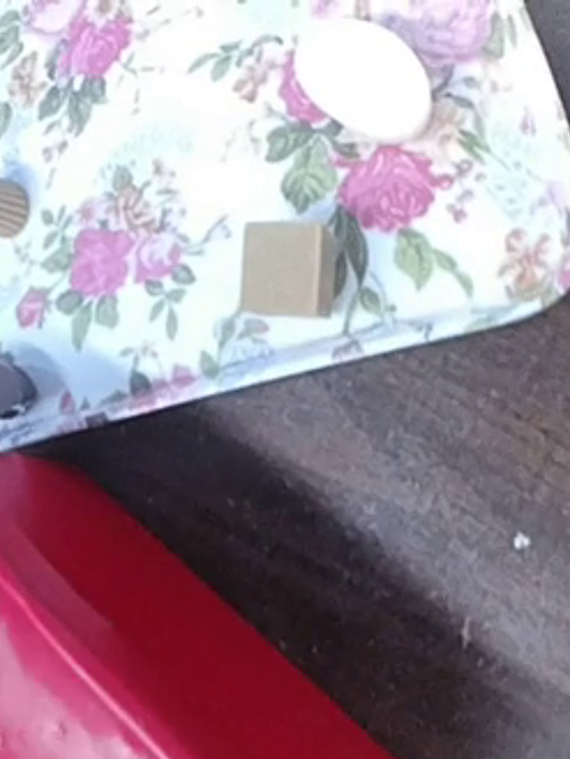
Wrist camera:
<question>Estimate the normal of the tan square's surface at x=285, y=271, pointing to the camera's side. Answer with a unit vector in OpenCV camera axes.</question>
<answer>[-0.35, -0.21, -0.91]</answer>
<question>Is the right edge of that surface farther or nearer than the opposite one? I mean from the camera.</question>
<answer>Nearer</answer>
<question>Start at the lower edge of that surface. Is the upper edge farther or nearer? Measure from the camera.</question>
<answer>Farther</answer>
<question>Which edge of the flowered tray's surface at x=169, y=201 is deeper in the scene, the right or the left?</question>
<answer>Left</answer>
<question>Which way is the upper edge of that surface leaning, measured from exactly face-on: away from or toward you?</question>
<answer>Away</answer>
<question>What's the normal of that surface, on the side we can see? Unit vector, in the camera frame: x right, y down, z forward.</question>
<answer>[-0.44, -0.13, -0.89]</answer>
